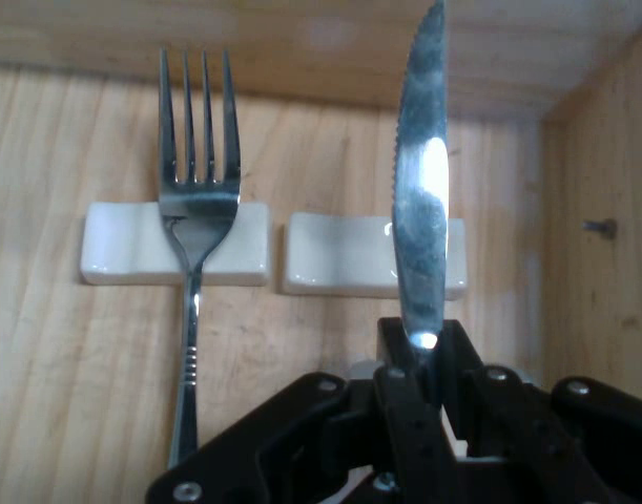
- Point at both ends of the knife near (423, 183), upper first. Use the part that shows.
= (426, 1) and (421, 353)
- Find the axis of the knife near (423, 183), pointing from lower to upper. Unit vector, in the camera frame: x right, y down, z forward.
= x=-0.01, y=-0.99, z=-0.13
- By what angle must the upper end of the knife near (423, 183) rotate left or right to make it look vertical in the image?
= Turn it 1 degree left.
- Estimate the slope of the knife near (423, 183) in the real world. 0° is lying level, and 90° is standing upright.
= 25 degrees.
